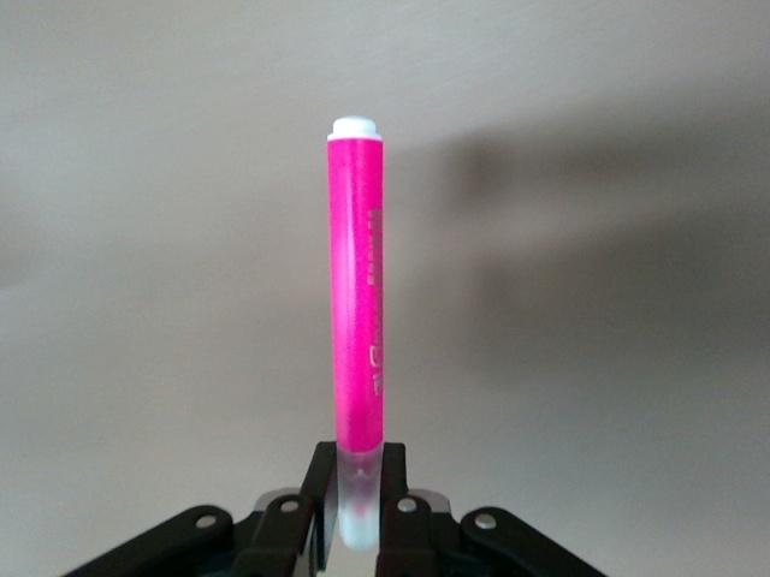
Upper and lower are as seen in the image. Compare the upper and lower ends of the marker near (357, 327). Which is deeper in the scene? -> lower
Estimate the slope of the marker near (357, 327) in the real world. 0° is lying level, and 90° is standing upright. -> 15 degrees
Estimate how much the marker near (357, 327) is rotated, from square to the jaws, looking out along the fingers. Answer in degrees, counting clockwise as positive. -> 2
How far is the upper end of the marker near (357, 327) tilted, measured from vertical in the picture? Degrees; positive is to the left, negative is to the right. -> 0
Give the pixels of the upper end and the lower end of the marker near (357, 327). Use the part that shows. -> (357, 117) and (358, 550)
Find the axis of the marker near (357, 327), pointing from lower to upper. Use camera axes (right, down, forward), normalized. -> x=0.01, y=-0.98, z=-0.18
